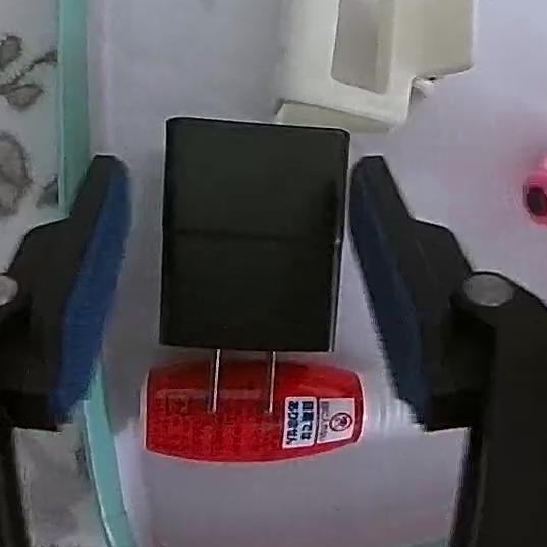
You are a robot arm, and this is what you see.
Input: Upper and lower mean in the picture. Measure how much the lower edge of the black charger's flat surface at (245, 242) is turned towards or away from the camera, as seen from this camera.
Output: away by 3 degrees
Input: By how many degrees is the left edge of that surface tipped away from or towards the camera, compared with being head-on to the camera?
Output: towards by 1 degree
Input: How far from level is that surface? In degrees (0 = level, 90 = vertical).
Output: 6 degrees
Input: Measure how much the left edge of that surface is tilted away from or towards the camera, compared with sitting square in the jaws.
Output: away by 1 degree
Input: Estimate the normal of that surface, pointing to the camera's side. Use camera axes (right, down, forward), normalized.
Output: [0.05, 0.09, -0.99]
